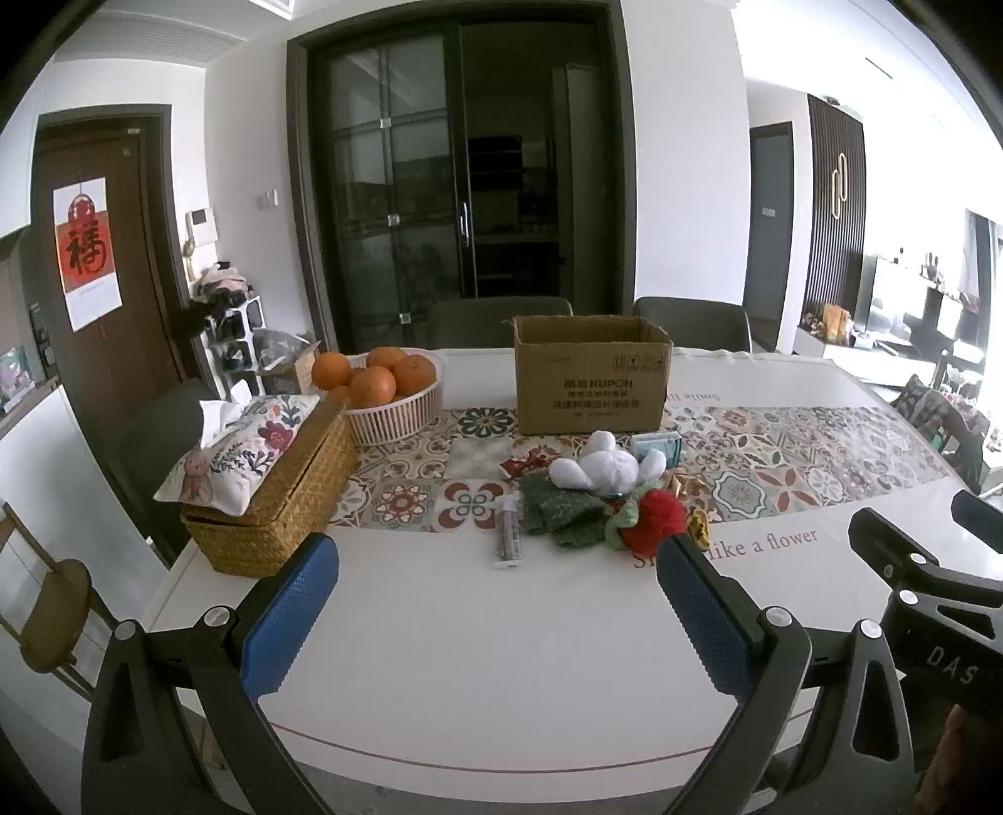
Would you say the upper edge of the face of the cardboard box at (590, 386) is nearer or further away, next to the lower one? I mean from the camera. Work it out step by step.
Normal (right, down, forward): (-0.02, 0.51, -0.86)
Result: nearer
